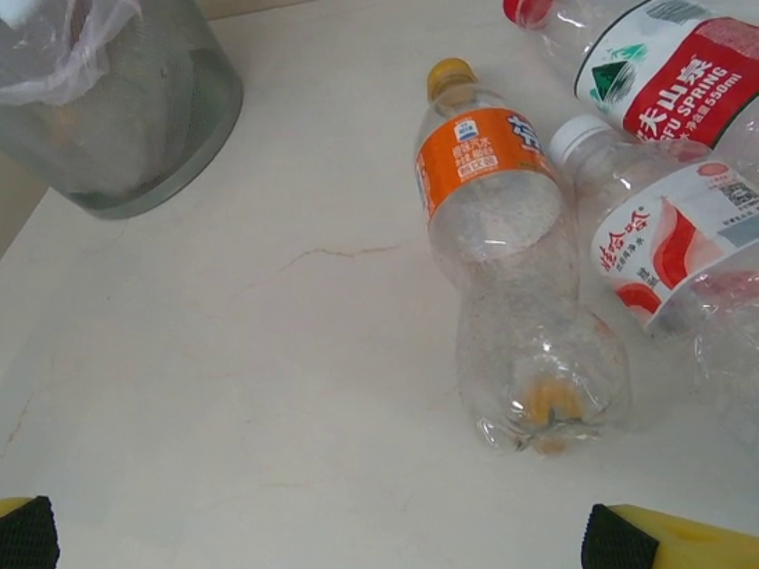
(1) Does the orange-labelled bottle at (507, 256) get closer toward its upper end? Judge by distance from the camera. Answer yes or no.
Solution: No
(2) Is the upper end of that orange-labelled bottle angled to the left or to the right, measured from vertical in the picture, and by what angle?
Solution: To the left by 17°
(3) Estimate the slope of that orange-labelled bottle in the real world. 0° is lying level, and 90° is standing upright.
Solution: 3°
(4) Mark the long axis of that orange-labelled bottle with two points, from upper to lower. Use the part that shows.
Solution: (446, 59) and (565, 450)
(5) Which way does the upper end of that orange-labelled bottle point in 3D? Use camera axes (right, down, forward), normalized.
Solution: [-0.14, -0.83, 0.54]
